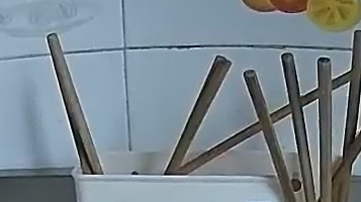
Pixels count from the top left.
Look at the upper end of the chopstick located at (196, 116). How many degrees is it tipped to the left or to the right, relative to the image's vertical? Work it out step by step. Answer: Ends: upper (225, 57); lower (168, 176)
Result: 25° right
